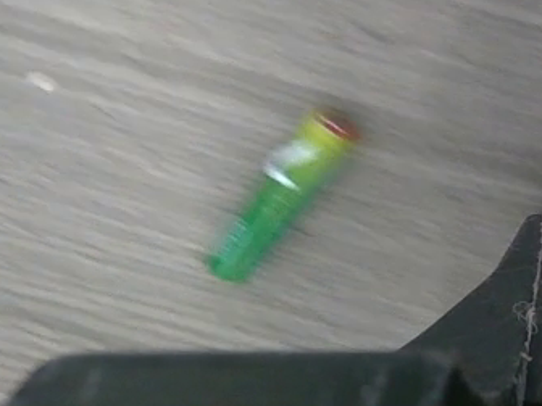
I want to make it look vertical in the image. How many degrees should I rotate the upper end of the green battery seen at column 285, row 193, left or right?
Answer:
Turn it 39 degrees left
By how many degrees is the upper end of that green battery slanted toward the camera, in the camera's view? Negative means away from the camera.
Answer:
25
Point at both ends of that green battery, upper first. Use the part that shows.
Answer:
column 348, row 115 and column 217, row 277
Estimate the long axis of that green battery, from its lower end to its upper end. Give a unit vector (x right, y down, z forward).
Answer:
x=0.53, y=-0.73, z=-0.43
